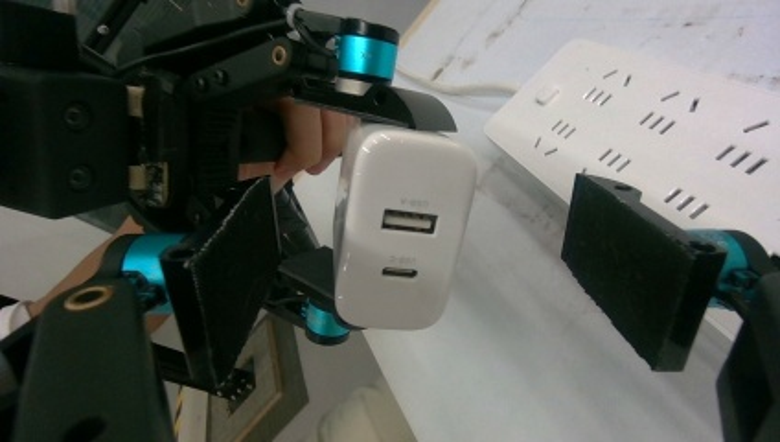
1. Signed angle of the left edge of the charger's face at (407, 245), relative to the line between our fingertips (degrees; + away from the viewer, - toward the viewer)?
-2
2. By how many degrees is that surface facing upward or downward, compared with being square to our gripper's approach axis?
1° downward
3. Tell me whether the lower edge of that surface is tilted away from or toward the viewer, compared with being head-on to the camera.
Away from the viewer
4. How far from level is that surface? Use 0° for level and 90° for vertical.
70°
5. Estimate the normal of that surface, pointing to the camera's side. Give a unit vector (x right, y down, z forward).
x=0.04, y=0.33, z=-0.94
